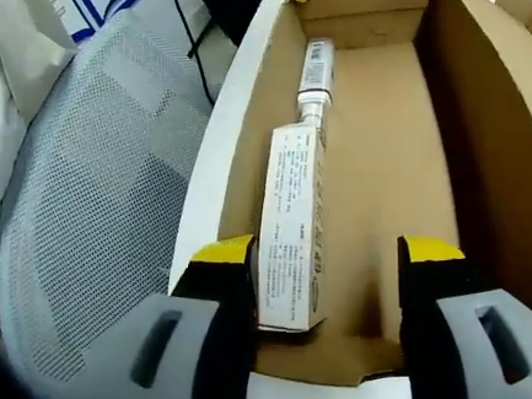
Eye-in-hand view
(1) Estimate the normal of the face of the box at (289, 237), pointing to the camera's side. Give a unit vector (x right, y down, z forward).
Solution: x=-0.36, y=-0.34, z=-0.87
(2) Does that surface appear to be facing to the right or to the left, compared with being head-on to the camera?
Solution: left
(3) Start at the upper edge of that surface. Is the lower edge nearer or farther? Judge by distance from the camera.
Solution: nearer
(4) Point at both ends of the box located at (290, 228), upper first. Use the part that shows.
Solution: (297, 123) and (286, 331)
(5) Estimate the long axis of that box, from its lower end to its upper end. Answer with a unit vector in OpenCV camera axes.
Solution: x=0.11, y=-0.94, z=0.31
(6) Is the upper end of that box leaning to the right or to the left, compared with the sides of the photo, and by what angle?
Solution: 3° right
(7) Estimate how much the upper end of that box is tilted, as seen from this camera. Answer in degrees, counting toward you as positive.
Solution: -15
